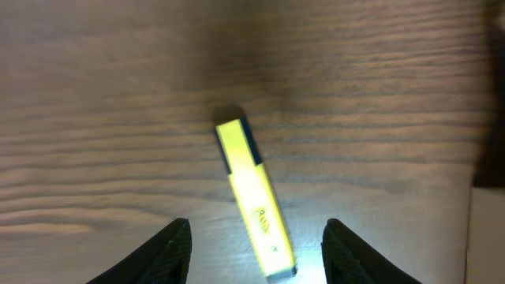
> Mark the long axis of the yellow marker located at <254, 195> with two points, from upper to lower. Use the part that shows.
<230, 121> and <282, 279>
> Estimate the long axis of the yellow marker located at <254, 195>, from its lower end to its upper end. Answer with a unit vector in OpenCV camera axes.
[-0.31, -0.95, -0.09]
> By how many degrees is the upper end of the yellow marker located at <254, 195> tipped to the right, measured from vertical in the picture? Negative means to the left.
-18
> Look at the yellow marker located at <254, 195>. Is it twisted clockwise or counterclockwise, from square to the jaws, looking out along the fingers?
Counterclockwise
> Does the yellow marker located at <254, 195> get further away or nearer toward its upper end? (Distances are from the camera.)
Nearer
